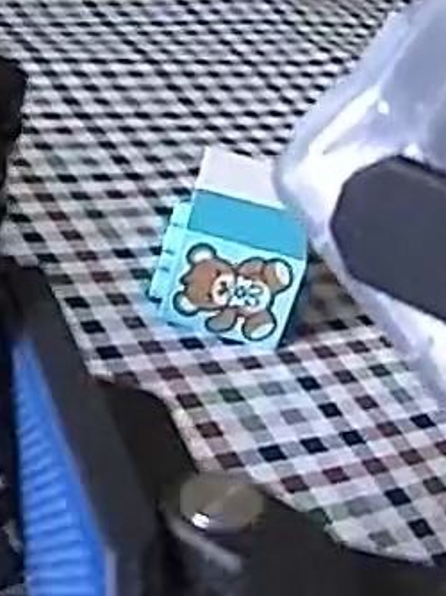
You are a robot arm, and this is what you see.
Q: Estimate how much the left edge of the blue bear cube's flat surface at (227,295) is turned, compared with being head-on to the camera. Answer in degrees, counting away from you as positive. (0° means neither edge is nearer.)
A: 5
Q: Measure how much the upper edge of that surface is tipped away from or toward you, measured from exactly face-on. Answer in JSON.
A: {"direction": "toward", "degrees": 29}
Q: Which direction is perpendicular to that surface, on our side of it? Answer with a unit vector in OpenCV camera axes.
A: (-0.08, 0.49, -0.87)
